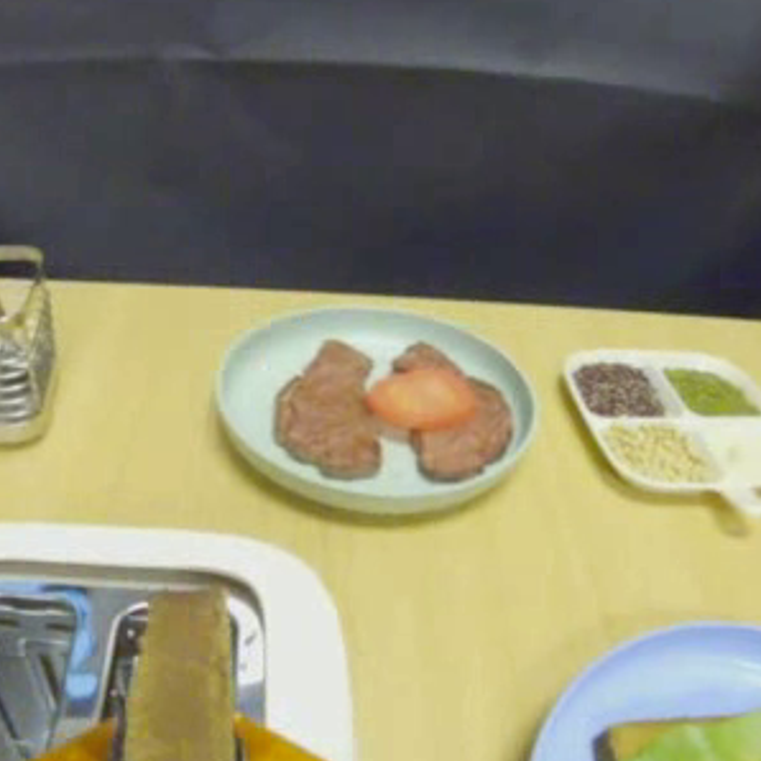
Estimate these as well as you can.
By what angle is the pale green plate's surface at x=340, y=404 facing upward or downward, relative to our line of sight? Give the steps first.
Normal (right, down, forward): x=0.07, y=-0.79, z=-0.61
Result: 50 degrees upward
